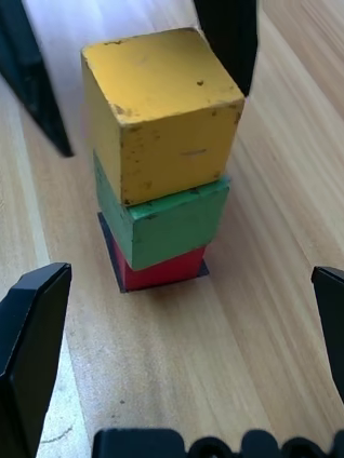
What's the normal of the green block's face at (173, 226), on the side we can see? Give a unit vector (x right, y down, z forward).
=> x=0.42, y=0.77, z=-0.48
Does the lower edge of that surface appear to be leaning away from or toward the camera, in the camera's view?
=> Away from the camera
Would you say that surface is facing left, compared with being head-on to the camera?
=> Nope
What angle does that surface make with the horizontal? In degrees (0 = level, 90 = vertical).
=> 90 degrees
